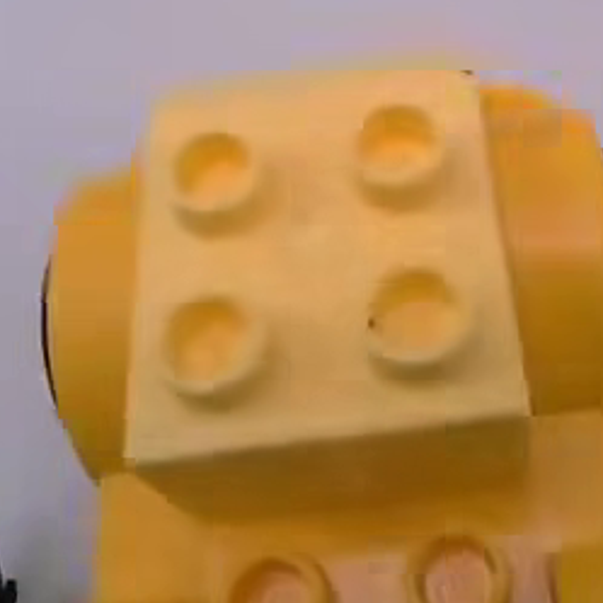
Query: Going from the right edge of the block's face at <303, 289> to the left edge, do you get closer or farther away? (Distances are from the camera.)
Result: Farther away.
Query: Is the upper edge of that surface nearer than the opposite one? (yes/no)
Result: No.
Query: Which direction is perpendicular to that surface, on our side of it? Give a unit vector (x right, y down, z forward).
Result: (-0.25, -0.36, -0.90)
